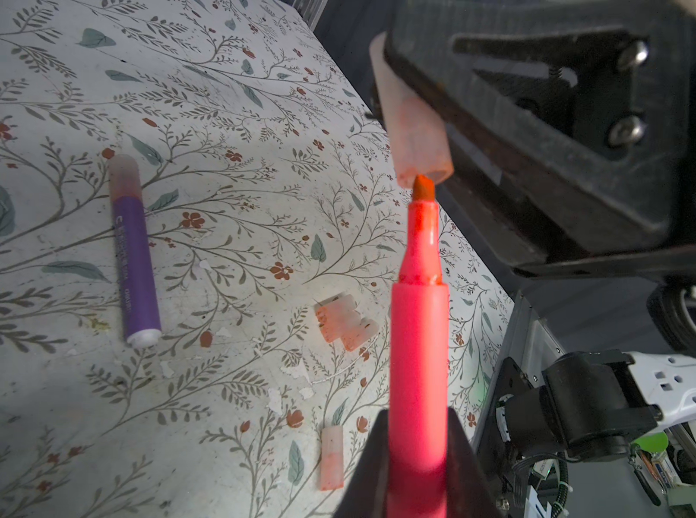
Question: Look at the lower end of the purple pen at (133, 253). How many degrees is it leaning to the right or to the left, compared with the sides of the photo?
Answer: 7° right

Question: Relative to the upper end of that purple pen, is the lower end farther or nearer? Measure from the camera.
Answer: nearer

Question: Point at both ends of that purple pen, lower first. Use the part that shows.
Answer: (144, 347) and (120, 154)

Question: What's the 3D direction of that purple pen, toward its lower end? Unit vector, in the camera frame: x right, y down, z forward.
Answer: (0.34, 0.84, -0.41)

